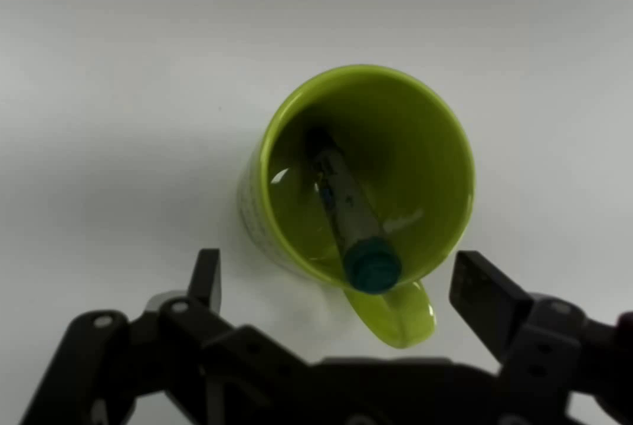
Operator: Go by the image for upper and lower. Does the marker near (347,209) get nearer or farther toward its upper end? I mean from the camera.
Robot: Farther
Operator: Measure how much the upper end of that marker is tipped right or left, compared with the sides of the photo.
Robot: Left by 24°
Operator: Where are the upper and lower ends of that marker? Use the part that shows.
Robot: (311,128) and (383,292)
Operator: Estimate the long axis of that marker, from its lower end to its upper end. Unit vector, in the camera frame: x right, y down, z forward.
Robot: [-0.19, -0.56, 0.81]
